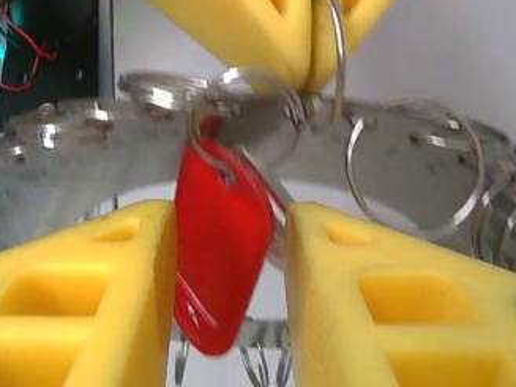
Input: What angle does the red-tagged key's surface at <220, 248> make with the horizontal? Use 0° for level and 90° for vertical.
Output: 64°.
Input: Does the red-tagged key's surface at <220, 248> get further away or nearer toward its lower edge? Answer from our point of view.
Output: Further away.
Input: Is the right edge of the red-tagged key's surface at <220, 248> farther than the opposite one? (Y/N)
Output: N
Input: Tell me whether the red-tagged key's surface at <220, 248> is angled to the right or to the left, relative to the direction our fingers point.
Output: To the left.
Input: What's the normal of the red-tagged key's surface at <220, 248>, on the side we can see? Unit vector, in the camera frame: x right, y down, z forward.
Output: x=-0.45, y=0.45, z=-0.77
